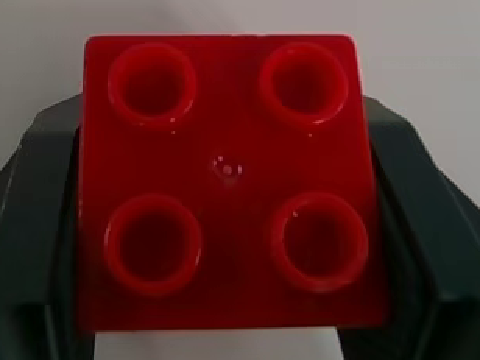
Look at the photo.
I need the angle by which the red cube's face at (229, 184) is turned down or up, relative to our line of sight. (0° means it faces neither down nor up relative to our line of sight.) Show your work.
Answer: Normal (right, down, forward): x=0.13, y=-0.09, z=-0.99
Result: Up by 5 deg
